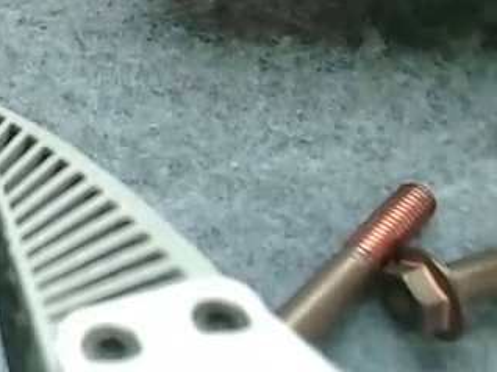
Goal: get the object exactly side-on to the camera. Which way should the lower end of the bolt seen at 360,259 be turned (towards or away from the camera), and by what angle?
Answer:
turn it away from the camera by 27 degrees
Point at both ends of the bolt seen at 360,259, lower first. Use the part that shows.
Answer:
294,330 and 427,188
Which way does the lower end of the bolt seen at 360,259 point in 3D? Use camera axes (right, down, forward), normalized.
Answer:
[-0.65, 0.63, -0.42]
